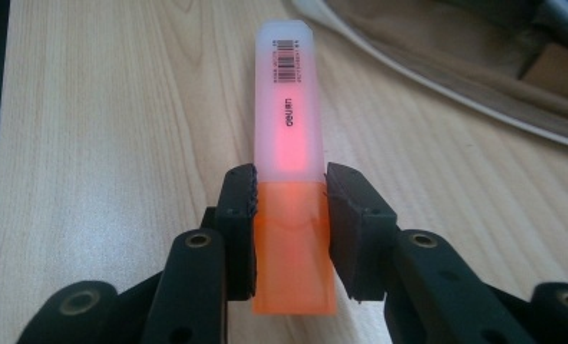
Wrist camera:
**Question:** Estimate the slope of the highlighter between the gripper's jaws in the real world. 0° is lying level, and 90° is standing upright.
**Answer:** 9 degrees

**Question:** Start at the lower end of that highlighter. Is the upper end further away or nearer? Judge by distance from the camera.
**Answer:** Further away

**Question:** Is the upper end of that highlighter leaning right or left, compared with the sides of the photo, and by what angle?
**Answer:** Left by 1 degree

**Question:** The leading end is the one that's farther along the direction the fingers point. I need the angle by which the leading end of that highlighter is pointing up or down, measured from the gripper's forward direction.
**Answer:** Up by 39 degrees

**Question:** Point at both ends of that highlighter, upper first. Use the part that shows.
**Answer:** x=284, y=20 and x=291, y=313

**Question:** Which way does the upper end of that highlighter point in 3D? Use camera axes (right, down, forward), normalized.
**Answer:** (-0.01, -0.84, 0.54)

